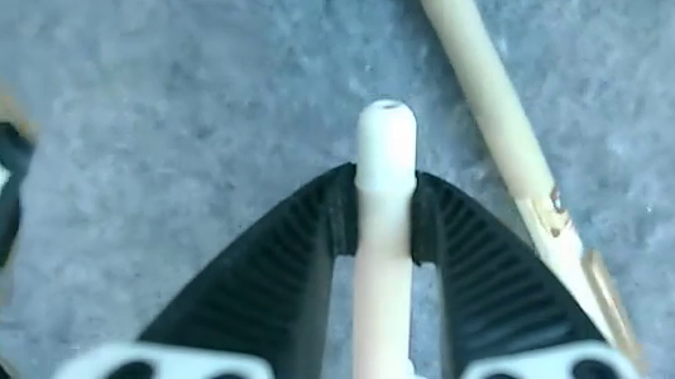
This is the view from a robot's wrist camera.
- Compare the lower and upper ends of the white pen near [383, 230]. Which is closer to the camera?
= Upper.
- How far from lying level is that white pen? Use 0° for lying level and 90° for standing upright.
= 2°.
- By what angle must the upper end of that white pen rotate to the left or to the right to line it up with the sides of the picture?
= 0°.
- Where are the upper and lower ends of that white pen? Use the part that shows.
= [384, 100] and [383, 378]
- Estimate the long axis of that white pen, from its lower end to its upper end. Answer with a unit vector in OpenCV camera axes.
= x=-0.03, y=-0.93, z=-0.38
